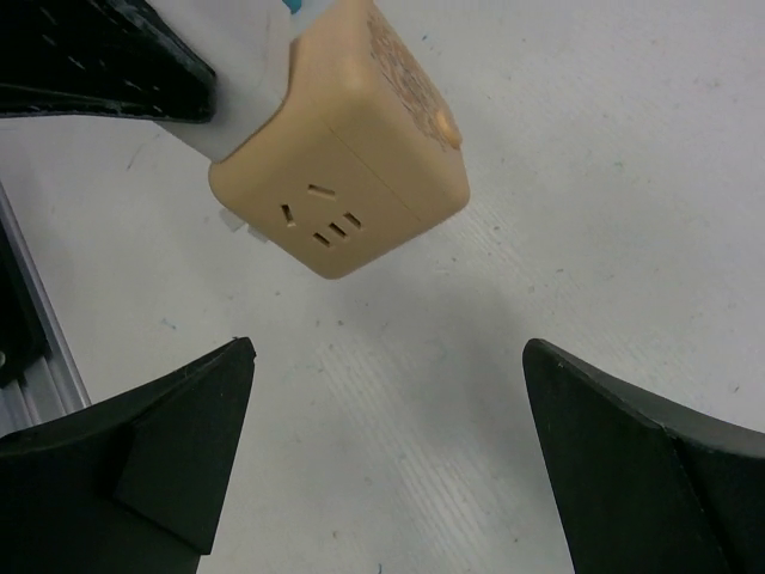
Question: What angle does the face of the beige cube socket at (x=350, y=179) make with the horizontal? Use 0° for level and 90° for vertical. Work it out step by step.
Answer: Normal (right, down, forward): [0.07, 0.73, -0.68]
Up: [-0.30, -0.22, -0.93]
Result: 64°

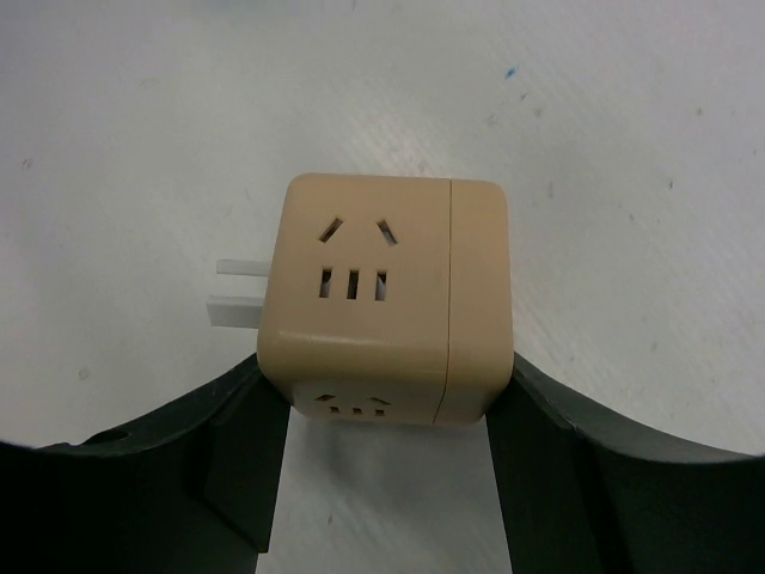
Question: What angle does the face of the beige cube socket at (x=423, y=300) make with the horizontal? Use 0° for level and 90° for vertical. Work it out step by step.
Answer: Normal (right, down, forward): [0.00, -0.38, -0.93]
Up: [-0.14, -0.10, -0.98]
Result: 18°

